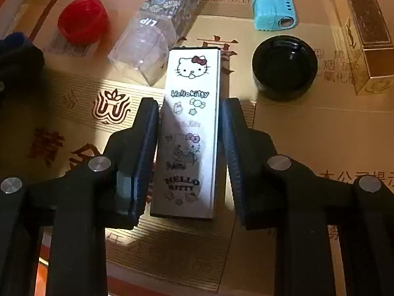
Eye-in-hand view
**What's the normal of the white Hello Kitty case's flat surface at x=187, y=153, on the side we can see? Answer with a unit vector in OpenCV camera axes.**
(-0.12, -0.19, -0.97)

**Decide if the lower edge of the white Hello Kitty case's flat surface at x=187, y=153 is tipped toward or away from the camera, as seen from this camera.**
Toward

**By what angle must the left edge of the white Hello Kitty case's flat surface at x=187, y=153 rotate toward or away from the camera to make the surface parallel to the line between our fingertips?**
Turn it toward the camera by 8 deg

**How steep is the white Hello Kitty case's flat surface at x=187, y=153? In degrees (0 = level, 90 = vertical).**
5 deg

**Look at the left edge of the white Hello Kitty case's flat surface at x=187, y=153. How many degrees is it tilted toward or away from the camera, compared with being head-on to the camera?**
Away by 9 deg

